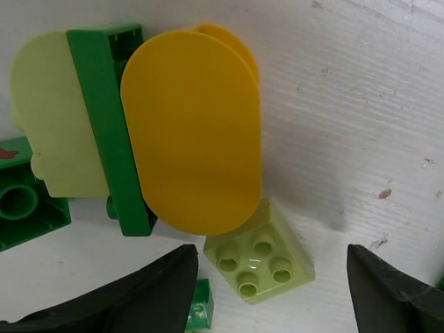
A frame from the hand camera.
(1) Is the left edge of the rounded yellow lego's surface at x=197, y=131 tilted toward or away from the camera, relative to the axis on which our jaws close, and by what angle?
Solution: toward by 3°
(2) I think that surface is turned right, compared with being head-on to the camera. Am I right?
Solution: no
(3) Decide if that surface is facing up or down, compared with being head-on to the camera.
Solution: down
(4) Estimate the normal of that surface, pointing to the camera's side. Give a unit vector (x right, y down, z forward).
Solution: (-0.10, 0.41, -0.90)
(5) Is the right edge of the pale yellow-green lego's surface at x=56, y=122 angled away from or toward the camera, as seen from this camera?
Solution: toward
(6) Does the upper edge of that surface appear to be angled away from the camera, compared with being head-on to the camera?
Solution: no
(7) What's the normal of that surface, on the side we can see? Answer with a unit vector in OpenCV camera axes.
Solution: (-0.10, 0.40, -0.91)
